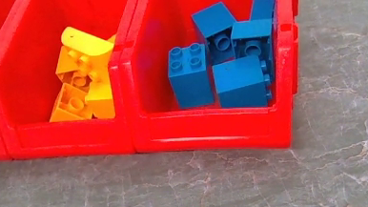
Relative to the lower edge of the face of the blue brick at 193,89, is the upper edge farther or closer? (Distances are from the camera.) closer
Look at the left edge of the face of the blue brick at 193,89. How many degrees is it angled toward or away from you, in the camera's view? away from me by 6 degrees
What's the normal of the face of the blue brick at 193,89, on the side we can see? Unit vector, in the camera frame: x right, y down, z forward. (-0.10, 0.63, -0.77)
